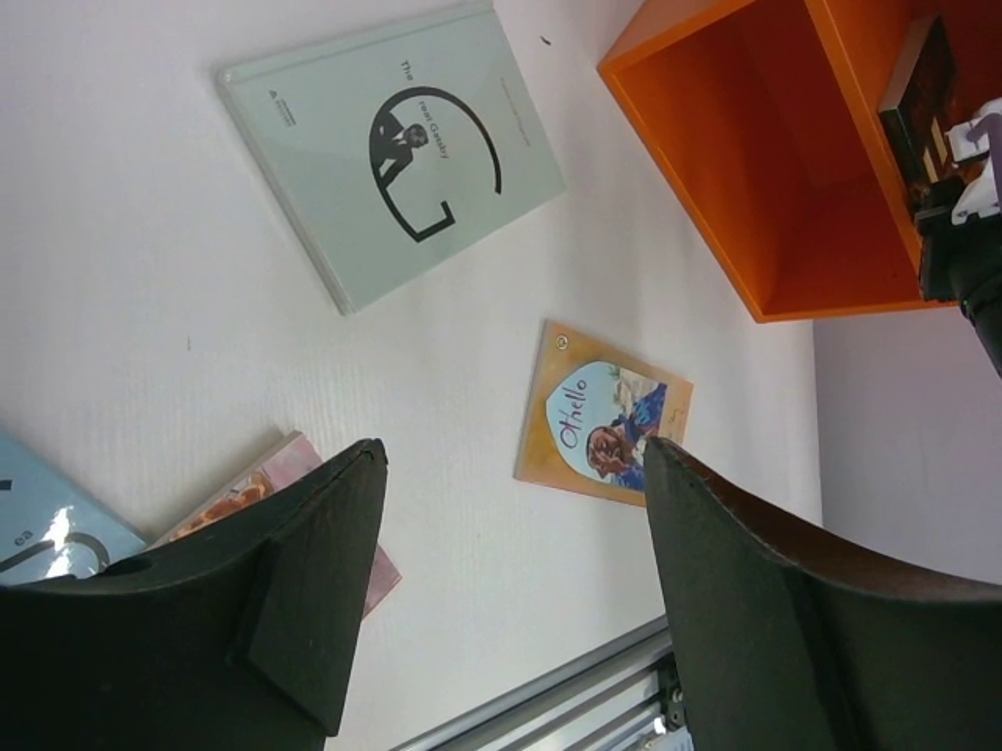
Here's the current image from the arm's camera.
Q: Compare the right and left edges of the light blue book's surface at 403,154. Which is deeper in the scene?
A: The right edge
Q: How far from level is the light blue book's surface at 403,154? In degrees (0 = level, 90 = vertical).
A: 1°
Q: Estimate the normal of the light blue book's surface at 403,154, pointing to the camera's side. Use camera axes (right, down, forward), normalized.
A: [0.61, -0.02, -0.79]
